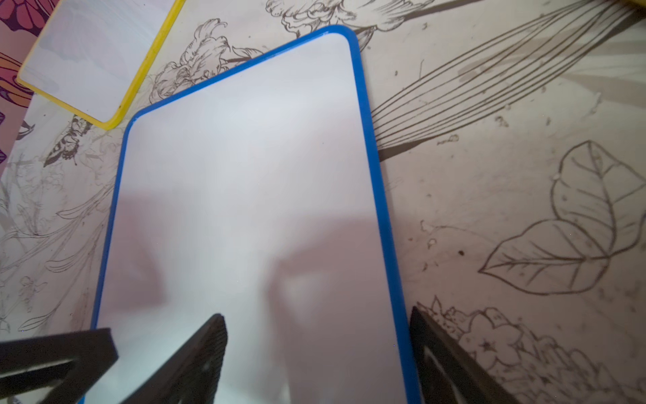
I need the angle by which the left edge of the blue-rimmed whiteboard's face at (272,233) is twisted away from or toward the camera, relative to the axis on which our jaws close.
20 deg away.
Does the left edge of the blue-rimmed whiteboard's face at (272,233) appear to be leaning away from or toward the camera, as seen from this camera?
Away.
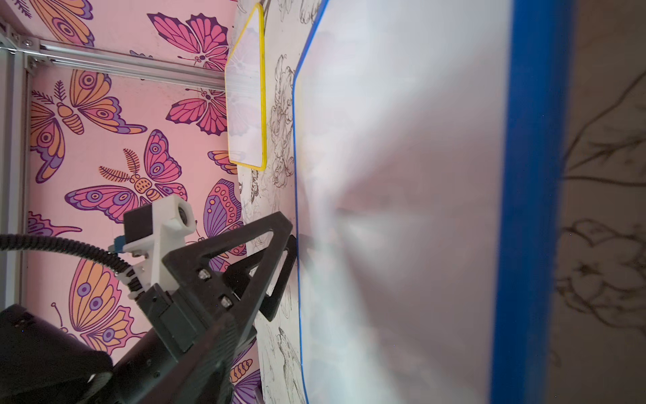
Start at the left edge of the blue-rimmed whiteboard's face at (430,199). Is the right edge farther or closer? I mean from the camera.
Closer.
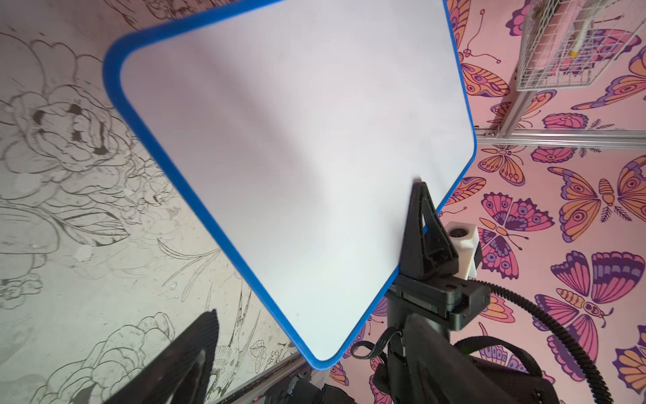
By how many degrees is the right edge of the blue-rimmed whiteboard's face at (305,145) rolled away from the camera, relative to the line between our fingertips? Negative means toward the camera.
35
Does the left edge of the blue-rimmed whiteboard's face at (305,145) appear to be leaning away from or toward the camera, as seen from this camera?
Toward.
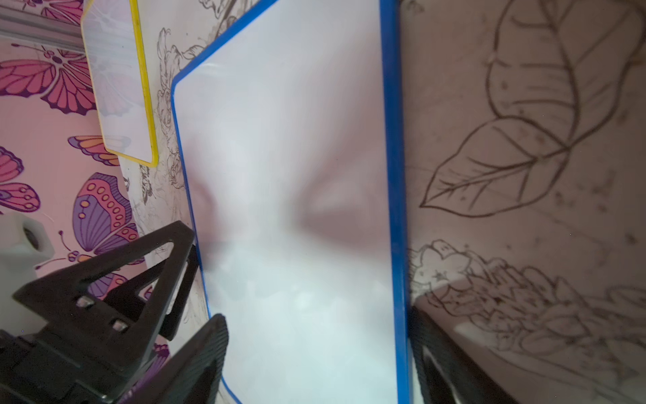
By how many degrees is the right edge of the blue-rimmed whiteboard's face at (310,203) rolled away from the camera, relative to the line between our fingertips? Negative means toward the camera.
-38
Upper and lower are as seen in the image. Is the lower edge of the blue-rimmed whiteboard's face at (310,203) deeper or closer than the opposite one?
Deeper.
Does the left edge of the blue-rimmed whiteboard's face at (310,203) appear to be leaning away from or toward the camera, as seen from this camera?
Away.
